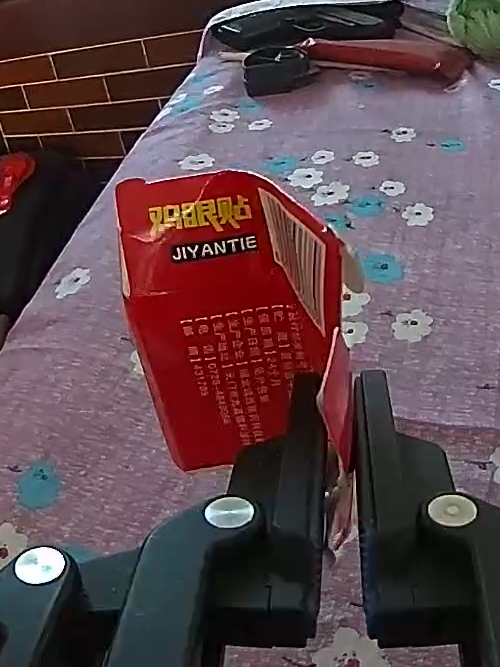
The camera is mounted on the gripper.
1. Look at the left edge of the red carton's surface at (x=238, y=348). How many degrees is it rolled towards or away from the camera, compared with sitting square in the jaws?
Towards the camera by 1°.
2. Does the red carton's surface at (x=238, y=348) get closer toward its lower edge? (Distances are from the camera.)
Nope.
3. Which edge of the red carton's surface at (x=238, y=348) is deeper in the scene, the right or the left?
The left edge.
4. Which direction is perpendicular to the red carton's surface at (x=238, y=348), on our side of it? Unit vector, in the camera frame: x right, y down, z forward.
x=-0.11, y=0.38, z=-0.92
